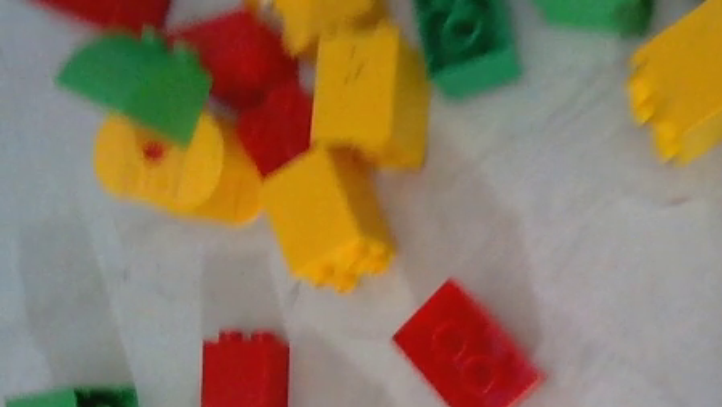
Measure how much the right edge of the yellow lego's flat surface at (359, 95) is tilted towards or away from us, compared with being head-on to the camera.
29 degrees towards
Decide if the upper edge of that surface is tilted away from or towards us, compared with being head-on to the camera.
Away
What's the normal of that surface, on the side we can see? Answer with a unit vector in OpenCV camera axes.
x=-0.46, y=-0.24, z=-0.85
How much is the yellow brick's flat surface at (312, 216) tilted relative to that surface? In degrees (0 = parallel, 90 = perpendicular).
0 degrees
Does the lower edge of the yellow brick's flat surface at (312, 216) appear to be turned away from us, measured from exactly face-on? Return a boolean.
False
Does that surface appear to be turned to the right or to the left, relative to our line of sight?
Left
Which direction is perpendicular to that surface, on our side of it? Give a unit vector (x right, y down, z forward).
x=-0.46, y=-0.24, z=-0.85
